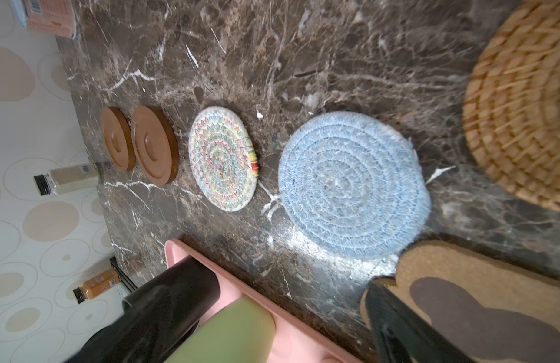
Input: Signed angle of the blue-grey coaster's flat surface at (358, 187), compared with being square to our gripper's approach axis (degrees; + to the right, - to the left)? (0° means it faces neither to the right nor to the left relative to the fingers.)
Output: -35
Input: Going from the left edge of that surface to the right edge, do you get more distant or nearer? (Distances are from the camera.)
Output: Nearer
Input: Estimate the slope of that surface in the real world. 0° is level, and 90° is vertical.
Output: 0°
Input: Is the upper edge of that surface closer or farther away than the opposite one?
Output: Closer
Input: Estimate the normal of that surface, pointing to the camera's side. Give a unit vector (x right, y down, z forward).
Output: [-0.53, 0.28, -0.80]
